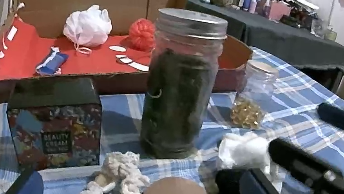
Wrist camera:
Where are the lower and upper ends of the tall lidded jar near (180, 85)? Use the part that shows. (167, 160) and (191, 10)
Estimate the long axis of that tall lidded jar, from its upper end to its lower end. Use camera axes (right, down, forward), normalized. (-0.14, 0.89, 0.44)
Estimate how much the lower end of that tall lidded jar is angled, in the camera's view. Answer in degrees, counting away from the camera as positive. 26
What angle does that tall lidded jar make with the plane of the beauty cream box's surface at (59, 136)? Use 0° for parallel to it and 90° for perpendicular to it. 4 deg
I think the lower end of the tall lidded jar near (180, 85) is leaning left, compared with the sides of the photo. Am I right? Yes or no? yes
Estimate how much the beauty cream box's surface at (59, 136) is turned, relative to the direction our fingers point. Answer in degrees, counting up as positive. -18
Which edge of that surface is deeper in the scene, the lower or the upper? lower
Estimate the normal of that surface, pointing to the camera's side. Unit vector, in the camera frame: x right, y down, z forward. (0.42, 0.51, -0.75)
